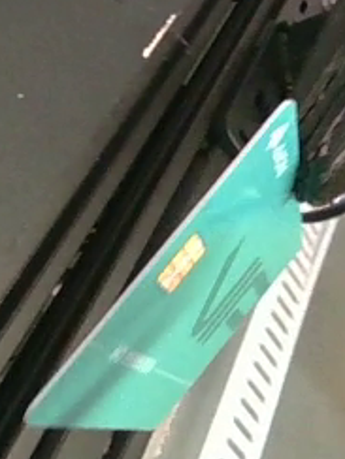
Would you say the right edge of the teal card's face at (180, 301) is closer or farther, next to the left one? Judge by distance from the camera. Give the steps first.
Normal (right, down, forward): (0.74, 0.59, -0.33)
Result: farther
